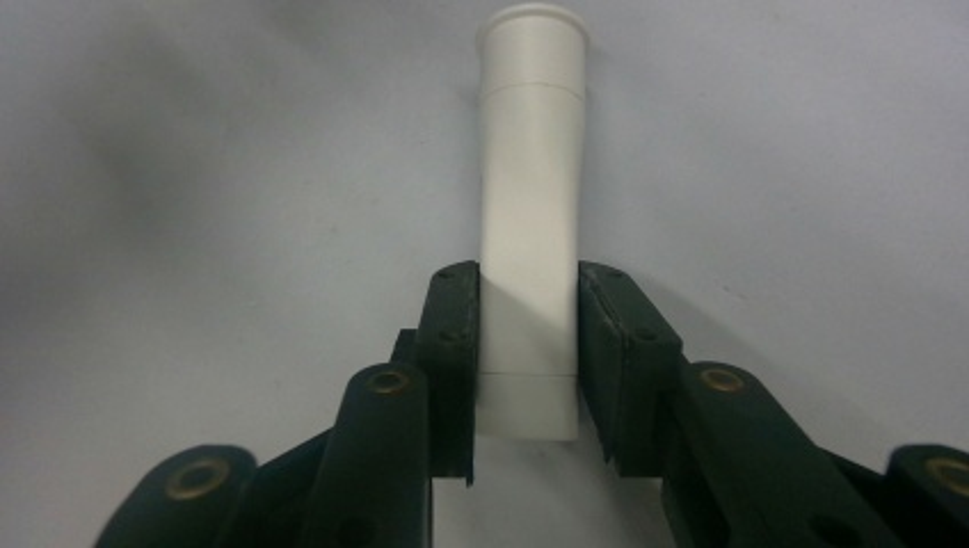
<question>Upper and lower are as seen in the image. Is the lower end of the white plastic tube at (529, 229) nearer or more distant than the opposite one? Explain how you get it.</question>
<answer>Ends: lower (525, 439); upper (532, 3)
Axis, upper to lower (right, down, forward): x=-0.03, y=0.99, z=-0.12
Result: nearer</answer>
